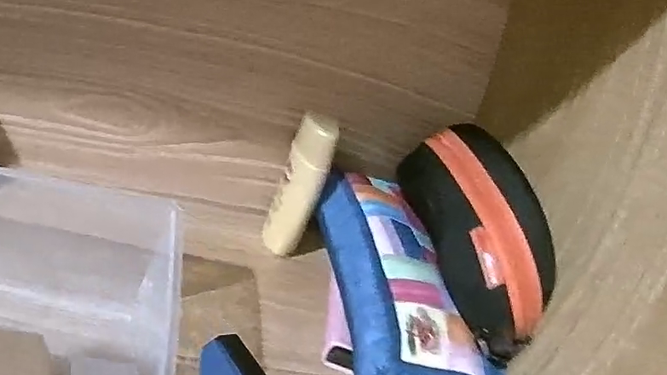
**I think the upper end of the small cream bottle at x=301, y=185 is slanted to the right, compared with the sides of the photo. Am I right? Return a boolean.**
True

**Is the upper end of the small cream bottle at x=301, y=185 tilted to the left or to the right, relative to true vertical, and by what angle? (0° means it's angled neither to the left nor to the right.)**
To the left by 1 deg.

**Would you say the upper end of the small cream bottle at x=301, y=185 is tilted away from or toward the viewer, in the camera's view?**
Toward the viewer.

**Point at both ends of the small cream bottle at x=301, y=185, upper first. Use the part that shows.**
x=325, y=116 and x=273, y=253

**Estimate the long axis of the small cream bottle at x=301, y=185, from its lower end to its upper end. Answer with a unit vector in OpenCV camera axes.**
[0.36, -0.82, -0.44]

